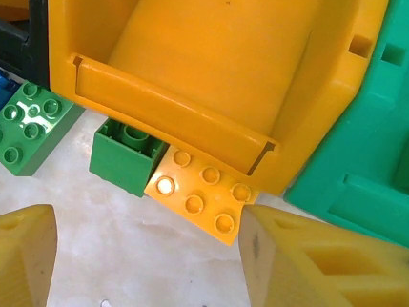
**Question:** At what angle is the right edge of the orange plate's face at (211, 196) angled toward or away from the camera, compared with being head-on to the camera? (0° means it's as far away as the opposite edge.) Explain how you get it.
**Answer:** Normal (right, down, forward): x=-0.02, y=-0.02, z=-1.00
Result: 0 deg.

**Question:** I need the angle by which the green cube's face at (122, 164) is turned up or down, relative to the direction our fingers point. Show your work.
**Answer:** Normal (right, down, forward): x=-0.29, y=0.59, z=-0.75
Fingers: x=-0.13, y=-0.59, z=0.79
Result: Down by 4 deg.

